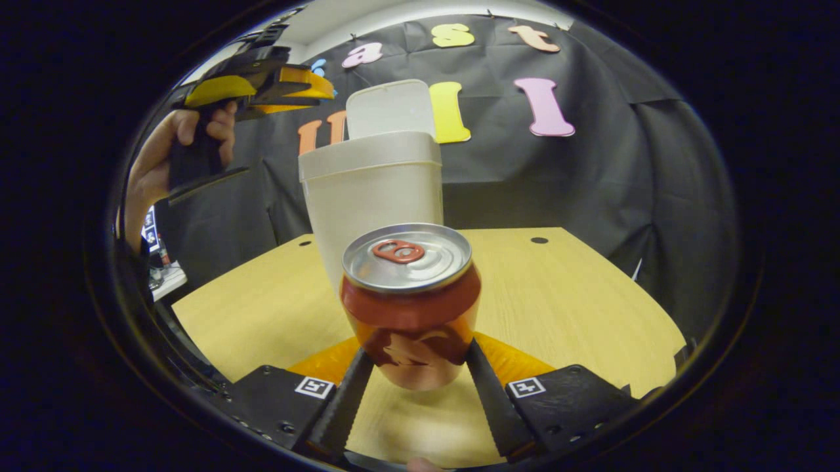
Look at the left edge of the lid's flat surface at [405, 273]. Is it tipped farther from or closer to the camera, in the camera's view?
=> farther from the camera
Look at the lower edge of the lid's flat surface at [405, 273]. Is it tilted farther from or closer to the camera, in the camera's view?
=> closer to the camera
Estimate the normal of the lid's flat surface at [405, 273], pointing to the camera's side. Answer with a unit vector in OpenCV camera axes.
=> x=-0.08, y=-0.82, z=-0.56
